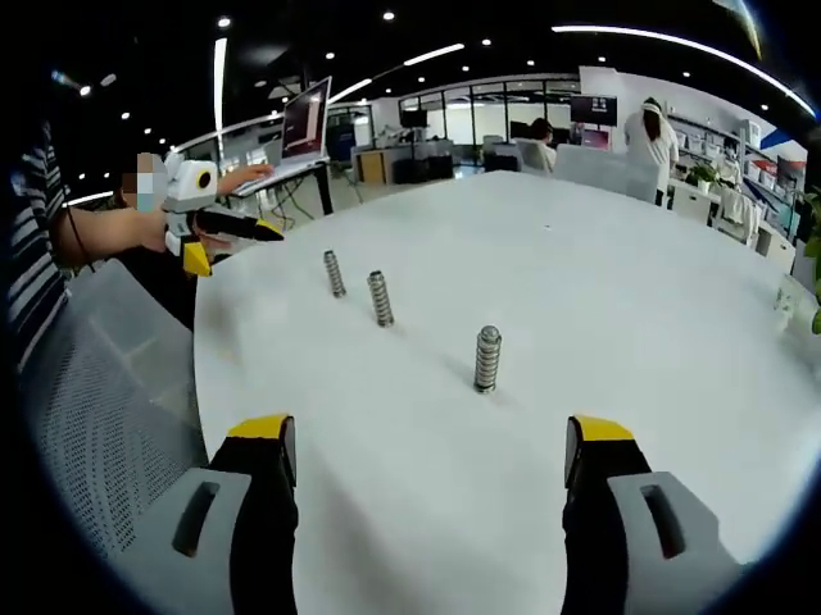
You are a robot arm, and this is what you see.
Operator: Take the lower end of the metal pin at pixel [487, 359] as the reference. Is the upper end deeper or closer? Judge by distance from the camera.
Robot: closer
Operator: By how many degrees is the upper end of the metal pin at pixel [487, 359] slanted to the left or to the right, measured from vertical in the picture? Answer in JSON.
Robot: {"direction": "right", "degrees": 6}
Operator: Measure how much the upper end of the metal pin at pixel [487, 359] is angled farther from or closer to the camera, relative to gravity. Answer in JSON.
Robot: {"direction": "farther", "degrees": 1}
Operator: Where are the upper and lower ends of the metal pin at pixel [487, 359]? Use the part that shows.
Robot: [490, 325] and [483, 392]
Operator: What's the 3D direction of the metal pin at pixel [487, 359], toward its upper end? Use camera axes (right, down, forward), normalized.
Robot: (-0.11, -0.82, -0.57)
